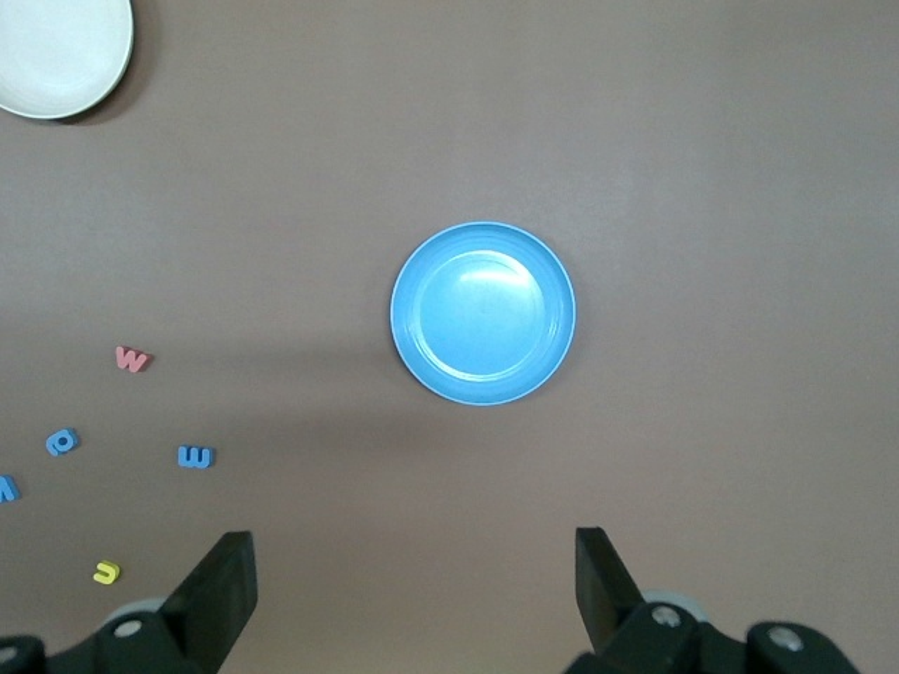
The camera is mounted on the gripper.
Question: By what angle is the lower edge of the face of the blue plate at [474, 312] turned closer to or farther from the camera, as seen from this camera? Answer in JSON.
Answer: {"direction": "farther", "degrees": 3}

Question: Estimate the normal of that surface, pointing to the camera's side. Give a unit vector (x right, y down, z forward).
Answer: [-0.03, 0.10, -0.99]

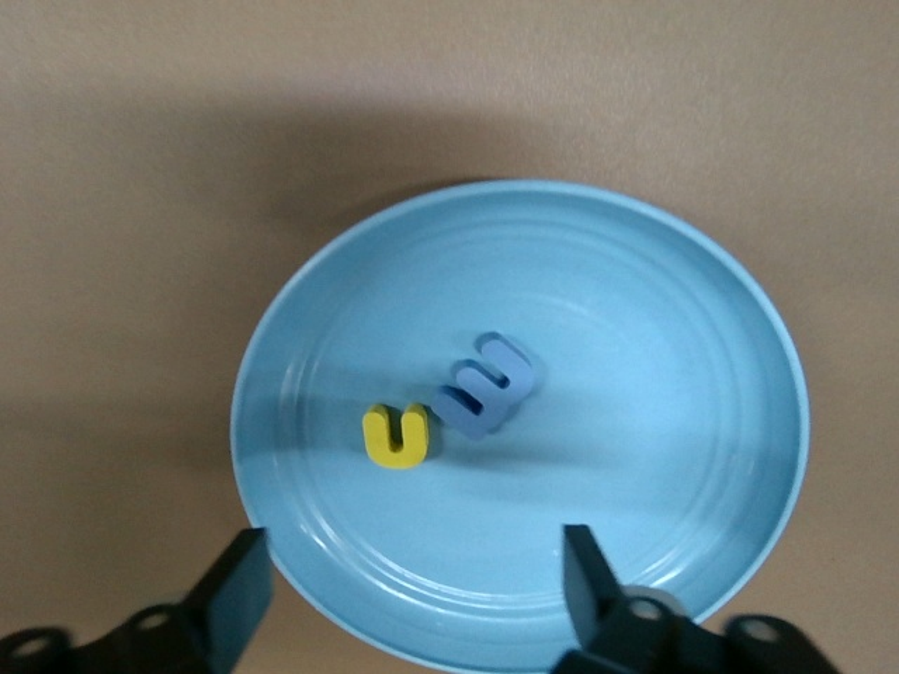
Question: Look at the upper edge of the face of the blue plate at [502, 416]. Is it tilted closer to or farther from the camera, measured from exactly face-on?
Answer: Closer.

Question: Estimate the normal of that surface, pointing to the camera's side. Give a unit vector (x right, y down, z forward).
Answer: [-0.06, 0.32, -0.94]

